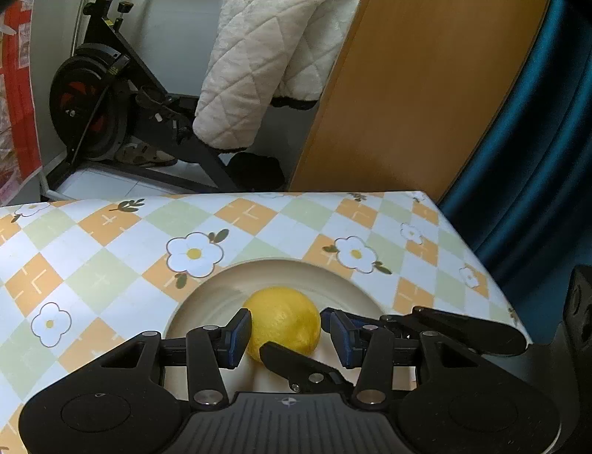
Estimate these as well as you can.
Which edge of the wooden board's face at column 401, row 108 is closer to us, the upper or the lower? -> Upper
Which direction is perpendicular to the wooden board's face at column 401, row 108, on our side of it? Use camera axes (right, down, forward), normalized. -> [-0.11, 0.66, -0.75]
